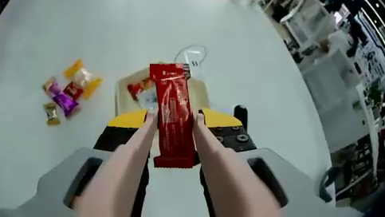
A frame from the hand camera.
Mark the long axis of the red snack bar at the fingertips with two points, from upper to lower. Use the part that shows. (x=168, y=63) and (x=179, y=168)
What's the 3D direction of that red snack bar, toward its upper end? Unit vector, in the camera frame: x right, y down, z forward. [-0.15, -0.95, 0.26]
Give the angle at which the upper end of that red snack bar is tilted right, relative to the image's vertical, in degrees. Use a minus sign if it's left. -6
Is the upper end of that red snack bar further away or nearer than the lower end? further away
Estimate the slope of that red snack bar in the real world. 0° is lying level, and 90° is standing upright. 0 degrees
